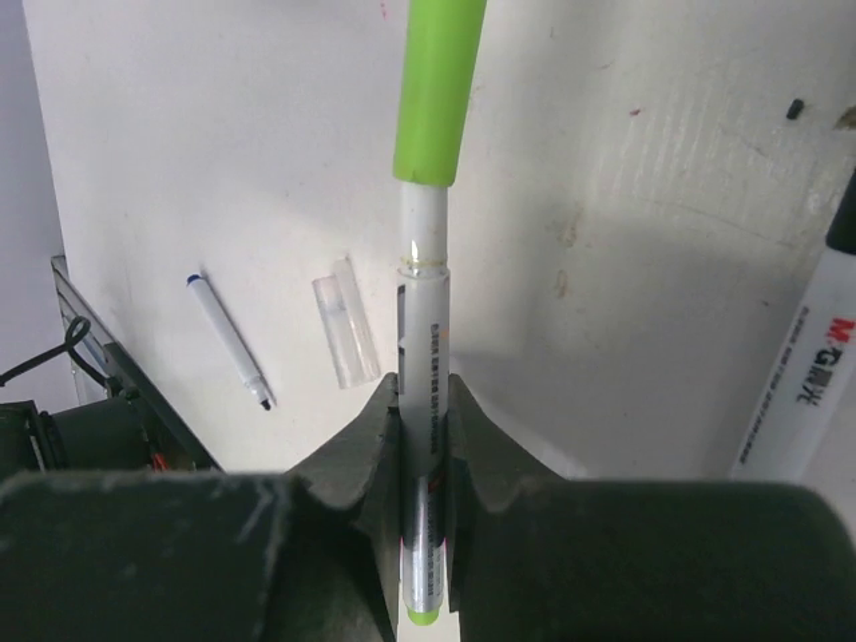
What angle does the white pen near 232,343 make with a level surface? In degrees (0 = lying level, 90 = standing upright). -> 1 deg
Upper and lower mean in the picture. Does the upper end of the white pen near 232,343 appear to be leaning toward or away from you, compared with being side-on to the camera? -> away
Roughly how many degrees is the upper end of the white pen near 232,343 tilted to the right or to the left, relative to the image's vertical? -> 29 deg left
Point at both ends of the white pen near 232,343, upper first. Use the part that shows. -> 193,274 and 270,409
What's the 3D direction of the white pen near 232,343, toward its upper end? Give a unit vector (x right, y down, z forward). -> (-0.56, -0.75, 0.35)
